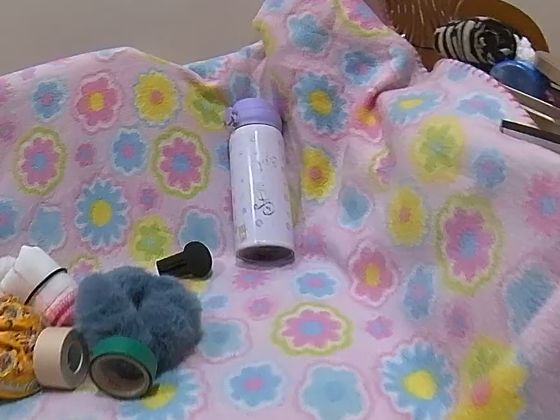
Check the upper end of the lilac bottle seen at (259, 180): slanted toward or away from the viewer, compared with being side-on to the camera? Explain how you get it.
Ends: upper (252, 98); lower (265, 263)
Axis, lower to upper (right, down, forward): [-0.06, -0.92, 0.38]
Result: away from the viewer

